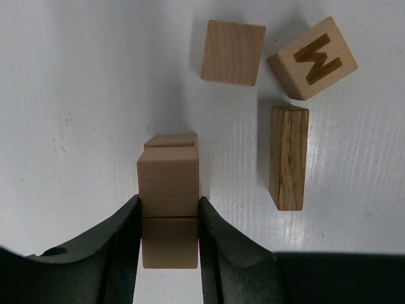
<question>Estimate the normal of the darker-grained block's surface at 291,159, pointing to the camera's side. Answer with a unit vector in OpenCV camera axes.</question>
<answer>[-0.04, 0.23, -0.97]</answer>
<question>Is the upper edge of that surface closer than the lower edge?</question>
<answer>Yes</answer>
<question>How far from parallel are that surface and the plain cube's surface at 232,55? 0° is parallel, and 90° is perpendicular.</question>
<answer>0 deg</answer>
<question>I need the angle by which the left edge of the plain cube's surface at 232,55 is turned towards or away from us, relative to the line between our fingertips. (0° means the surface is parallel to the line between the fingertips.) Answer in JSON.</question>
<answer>{"direction": "away", "degrees": 6}</answer>
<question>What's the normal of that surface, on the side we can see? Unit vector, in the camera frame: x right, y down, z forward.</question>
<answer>[-0.04, 0.23, -0.97]</answer>
